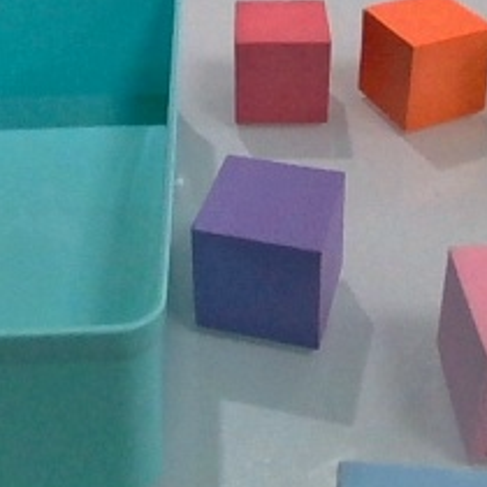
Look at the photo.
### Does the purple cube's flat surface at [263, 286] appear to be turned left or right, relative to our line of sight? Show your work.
Normal (right, down, forward): (-0.26, 0.67, -0.70)
Result: Left

